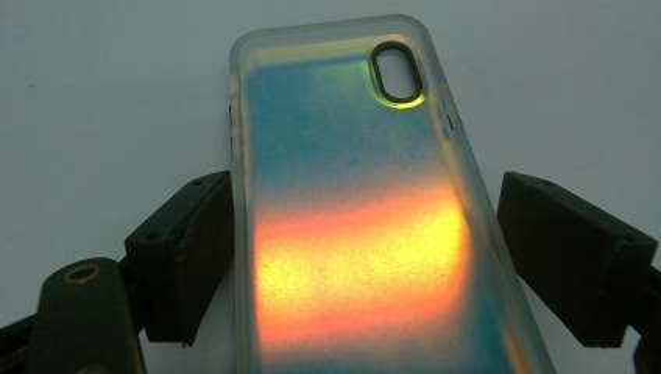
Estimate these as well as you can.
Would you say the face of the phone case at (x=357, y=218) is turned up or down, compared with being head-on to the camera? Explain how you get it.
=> Normal (right, down, forward): [0.00, -0.43, -0.90]
Result: up
